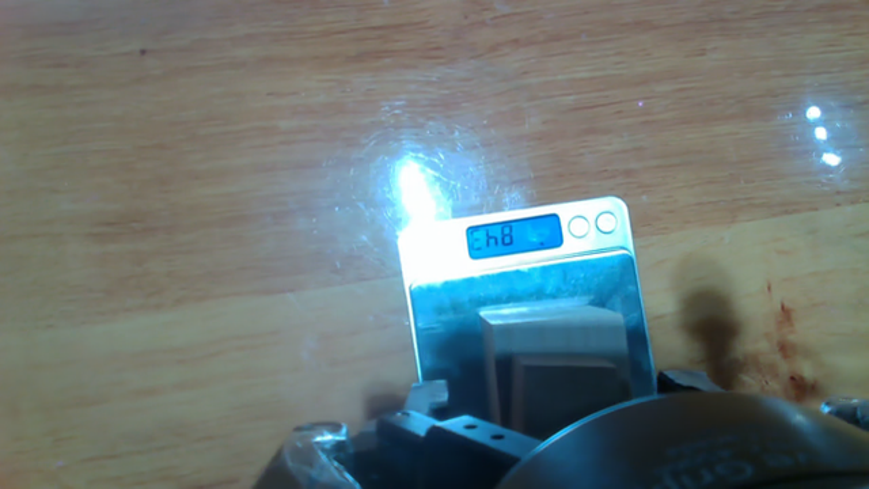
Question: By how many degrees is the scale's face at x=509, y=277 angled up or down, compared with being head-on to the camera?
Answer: Up by 4 deg.

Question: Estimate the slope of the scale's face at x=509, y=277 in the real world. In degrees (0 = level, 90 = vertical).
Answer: 5 deg.

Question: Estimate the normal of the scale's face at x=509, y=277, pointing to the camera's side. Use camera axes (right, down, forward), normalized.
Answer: (-0.03, -0.12, -0.99)

